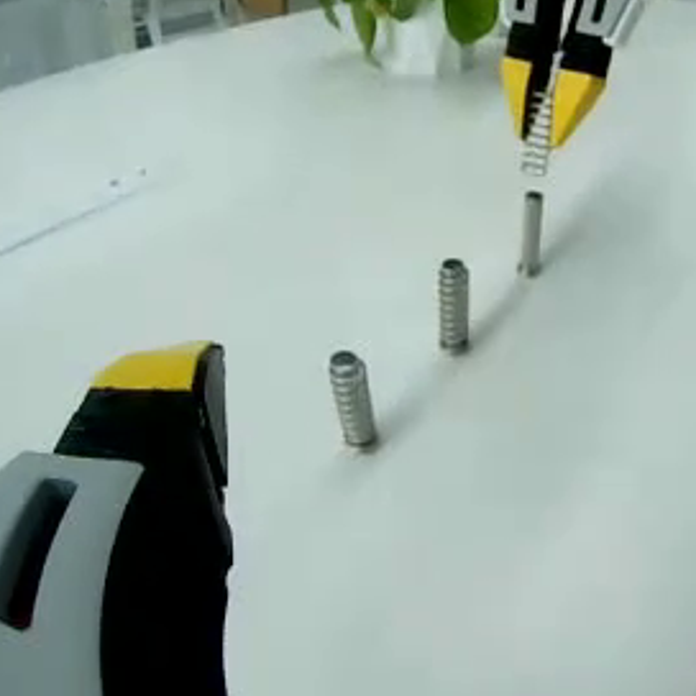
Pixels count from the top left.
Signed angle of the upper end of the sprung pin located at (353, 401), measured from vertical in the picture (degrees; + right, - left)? -13
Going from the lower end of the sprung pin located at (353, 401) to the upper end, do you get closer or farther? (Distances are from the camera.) closer
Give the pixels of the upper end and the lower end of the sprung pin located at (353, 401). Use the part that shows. (342, 350) and (365, 452)
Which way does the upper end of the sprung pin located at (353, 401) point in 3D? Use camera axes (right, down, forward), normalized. x=-0.12, y=-0.71, z=-0.70
